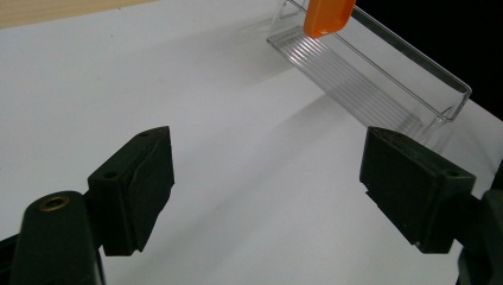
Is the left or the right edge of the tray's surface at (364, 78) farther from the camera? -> The right edge
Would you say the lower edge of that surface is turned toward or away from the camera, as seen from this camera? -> Toward the camera
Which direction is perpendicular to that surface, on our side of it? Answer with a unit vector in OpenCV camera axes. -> (0.26, -0.55, -0.79)
